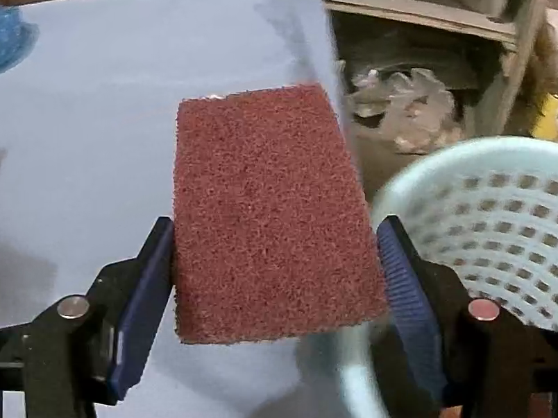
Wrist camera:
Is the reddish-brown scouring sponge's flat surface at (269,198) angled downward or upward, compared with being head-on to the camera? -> Upward
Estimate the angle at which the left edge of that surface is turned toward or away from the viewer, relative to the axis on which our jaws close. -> 2 deg away from the viewer
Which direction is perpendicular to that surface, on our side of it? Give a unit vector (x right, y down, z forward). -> (-0.03, -0.59, -0.81)
